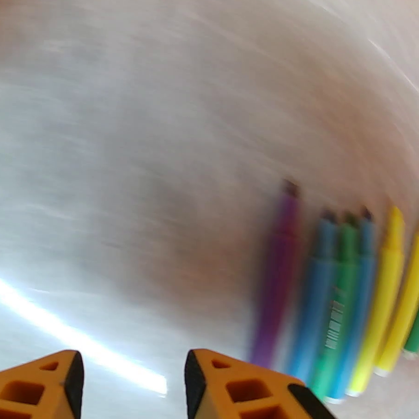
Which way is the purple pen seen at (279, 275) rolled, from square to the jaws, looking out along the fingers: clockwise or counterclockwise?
Clockwise.
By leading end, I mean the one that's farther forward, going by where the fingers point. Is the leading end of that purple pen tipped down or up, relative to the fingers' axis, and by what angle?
56 degrees up.
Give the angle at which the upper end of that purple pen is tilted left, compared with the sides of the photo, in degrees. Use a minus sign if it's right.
-9
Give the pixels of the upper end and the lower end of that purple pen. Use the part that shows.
(289, 181) and (258, 366)
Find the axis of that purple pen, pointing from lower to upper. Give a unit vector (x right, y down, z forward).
x=0.12, y=-0.98, z=0.12
